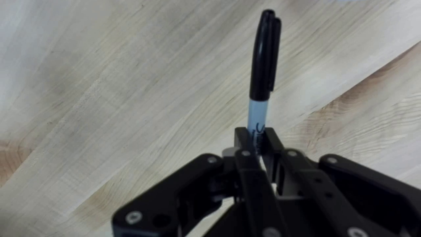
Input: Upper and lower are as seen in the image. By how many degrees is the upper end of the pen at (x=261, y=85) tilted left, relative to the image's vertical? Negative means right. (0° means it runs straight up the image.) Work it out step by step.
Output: Ends: upper (x=272, y=10); lower (x=252, y=153)
Result: -8
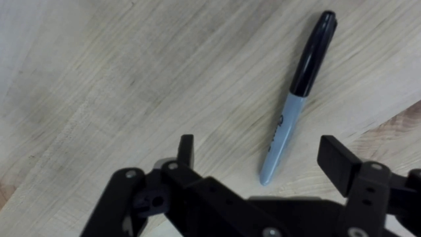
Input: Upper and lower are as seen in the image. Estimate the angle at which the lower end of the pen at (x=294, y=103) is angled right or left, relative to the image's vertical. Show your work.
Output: Ends: lower (x=262, y=185); upper (x=331, y=11)
Result: 21 degrees left.
